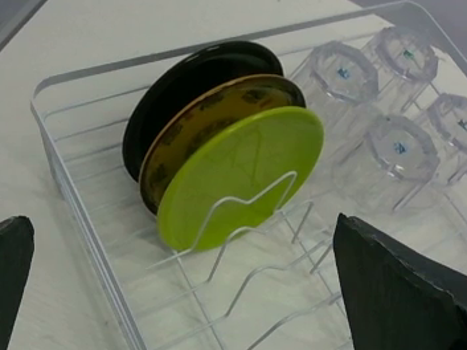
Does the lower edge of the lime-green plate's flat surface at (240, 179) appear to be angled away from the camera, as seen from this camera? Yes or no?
Yes
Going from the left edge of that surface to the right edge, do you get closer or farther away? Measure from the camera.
Farther away
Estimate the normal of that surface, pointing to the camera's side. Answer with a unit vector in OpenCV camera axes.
[0.55, 0.65, -0.52]
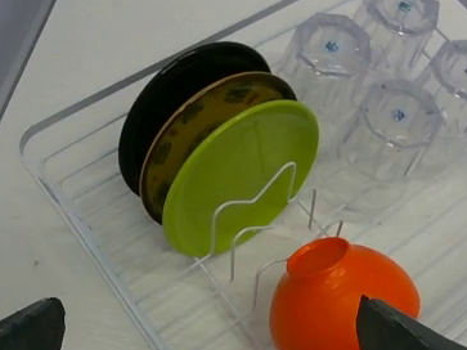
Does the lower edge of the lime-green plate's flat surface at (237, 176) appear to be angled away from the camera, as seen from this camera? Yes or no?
Yes
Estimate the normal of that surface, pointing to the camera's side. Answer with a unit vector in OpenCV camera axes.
[0.61, 0.55, -0.57]
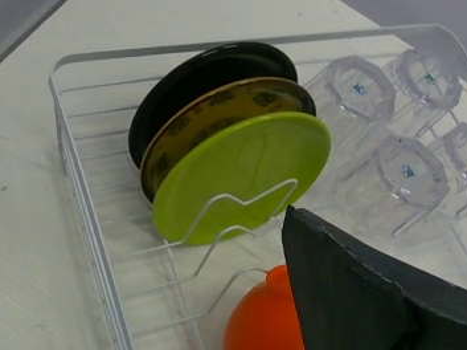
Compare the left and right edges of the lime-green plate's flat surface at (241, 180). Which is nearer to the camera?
The left edge
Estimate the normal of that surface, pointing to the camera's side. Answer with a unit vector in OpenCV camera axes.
[0.47, 0.70, -0.53]
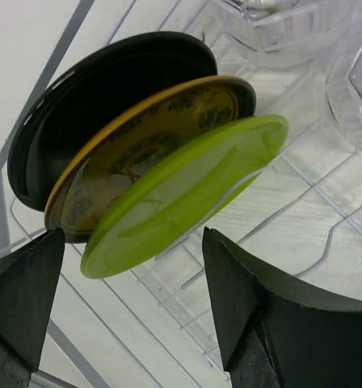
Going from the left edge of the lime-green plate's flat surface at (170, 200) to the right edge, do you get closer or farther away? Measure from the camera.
Farther away
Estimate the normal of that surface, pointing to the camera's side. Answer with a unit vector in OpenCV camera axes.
[0.52, 0.75, -0.41]
